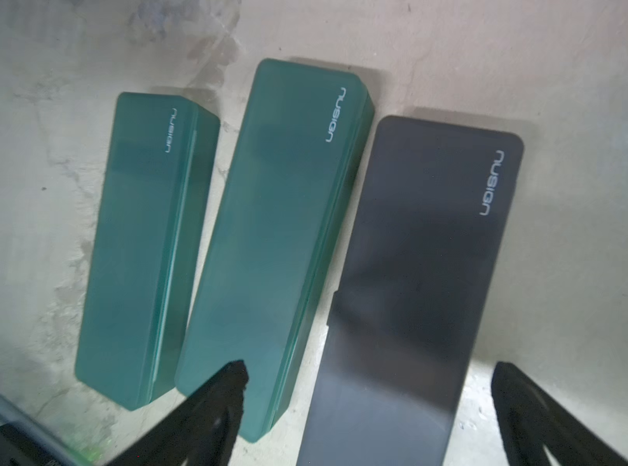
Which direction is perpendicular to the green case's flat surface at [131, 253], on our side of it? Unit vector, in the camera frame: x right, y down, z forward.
[-0.44, -0.03, -0.90]
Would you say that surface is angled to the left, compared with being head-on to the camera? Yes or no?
Yes
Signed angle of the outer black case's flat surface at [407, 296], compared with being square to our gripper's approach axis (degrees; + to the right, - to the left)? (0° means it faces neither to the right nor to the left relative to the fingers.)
-17
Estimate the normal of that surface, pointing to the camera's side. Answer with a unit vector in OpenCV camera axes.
[-0.46, -0.03, -0.89]
